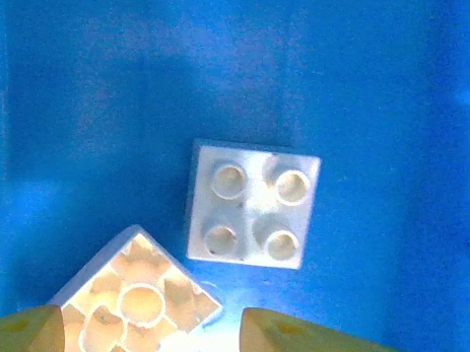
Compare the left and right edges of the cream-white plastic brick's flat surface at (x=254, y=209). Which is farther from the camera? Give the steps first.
Normal (right, down, forward): [0.17, 0.15, -0.97]
Result: Right
